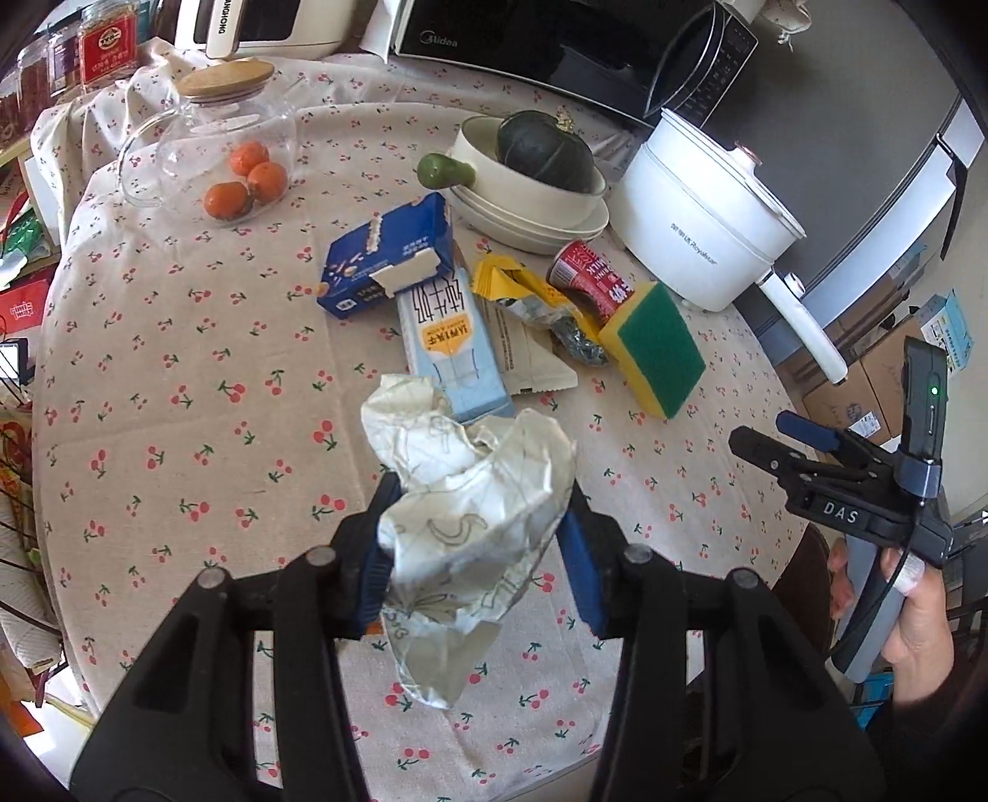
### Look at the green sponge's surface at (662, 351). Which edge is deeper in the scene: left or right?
The right edge

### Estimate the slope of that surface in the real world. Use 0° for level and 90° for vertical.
33°

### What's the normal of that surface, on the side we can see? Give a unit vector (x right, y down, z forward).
[0.31, 0.12, -0.94]

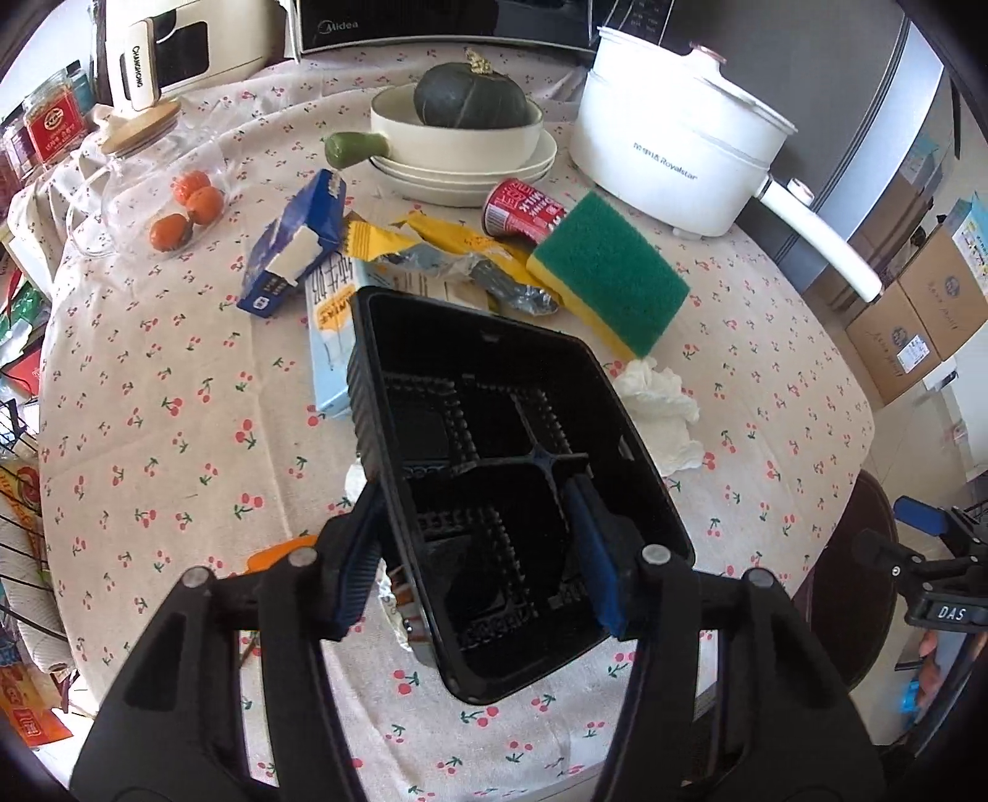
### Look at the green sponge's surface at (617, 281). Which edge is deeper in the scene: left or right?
The right edge

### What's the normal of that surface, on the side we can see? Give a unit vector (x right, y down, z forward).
[0.17, 0.12, -0.98]

